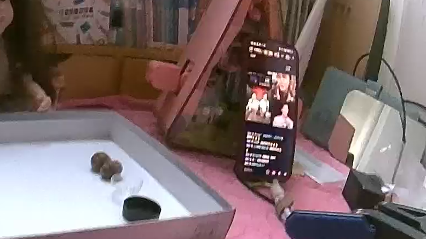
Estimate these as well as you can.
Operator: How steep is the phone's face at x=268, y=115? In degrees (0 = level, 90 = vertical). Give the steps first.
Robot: Normal (right, down, forward): (0.34, 0.01, -0.94)
Up: (0.25, -0.93, -0.26)
Result: 71 degrees.
